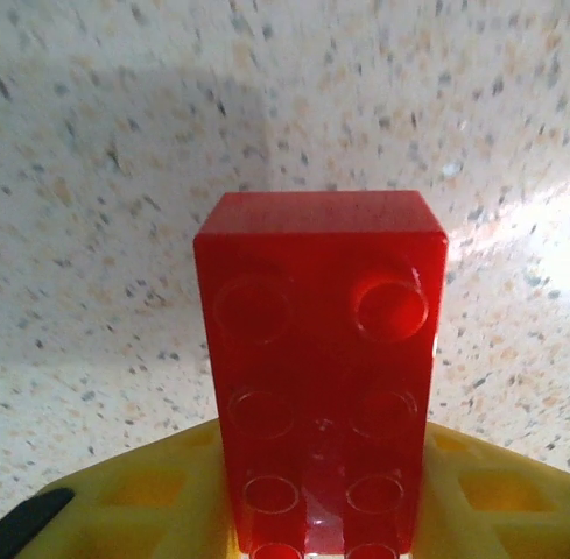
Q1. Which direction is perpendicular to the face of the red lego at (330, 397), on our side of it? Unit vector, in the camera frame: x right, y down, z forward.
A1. x=-0.07, y=0.43, z=-0.90

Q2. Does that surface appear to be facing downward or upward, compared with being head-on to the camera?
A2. downward

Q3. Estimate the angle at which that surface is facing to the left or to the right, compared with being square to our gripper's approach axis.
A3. to the right by 1°

